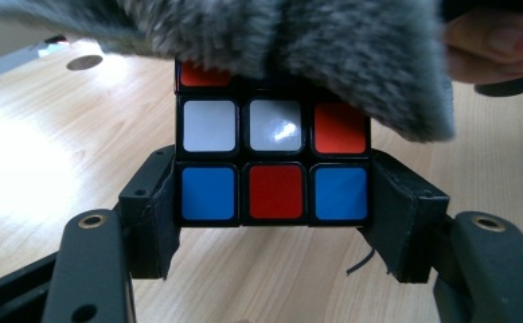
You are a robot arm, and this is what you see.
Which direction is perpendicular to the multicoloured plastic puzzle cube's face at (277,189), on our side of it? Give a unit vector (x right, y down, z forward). (0.07, -0.06, -1.00)
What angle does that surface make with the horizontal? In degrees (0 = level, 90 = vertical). 43°
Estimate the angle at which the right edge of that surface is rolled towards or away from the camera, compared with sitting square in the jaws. towards by 1°
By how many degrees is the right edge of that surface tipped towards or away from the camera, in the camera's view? away by 7°
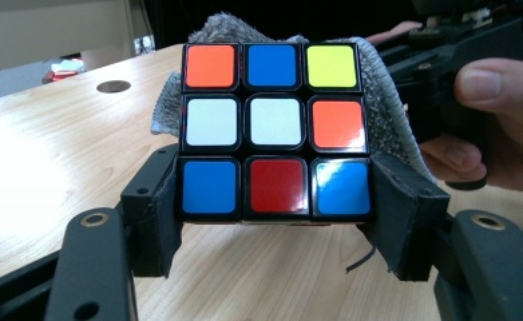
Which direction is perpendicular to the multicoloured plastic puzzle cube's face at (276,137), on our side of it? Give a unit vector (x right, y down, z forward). (0.06, -0.23, -0.97)
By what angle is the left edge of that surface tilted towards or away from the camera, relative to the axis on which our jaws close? away by 1°
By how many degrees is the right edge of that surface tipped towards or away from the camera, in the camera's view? away by 6°
